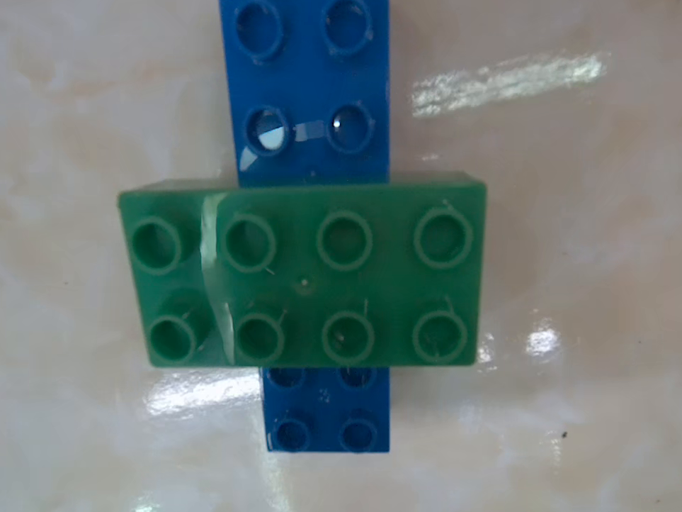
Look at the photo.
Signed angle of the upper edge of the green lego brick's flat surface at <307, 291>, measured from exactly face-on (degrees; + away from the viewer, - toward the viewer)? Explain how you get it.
Normal (right, down, forward): (-0.06, 0.16, -0.98)
Result: -13
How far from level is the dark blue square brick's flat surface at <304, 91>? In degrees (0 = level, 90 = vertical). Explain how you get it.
Normal (right, down, forward): (-0.04, 0.18, -0.98)
Up: (-0.06, 0.22, -0.97)
Result: 3 degrees
